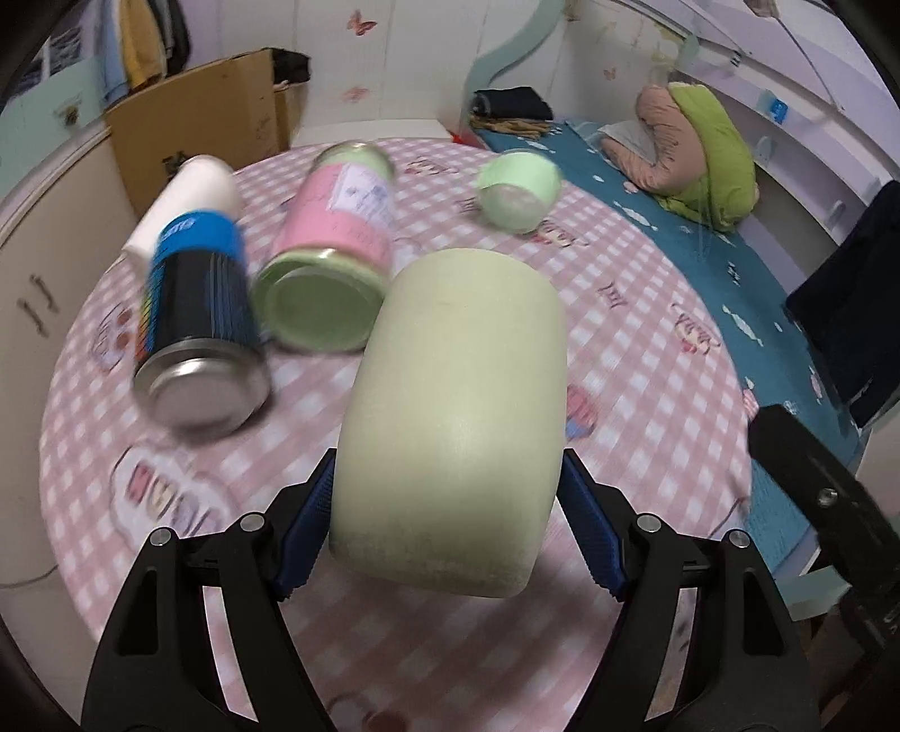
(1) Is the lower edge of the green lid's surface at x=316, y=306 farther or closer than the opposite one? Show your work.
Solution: Normal (right, down, forward): [0.13, 0.80, -0.58]
Result: Farther.
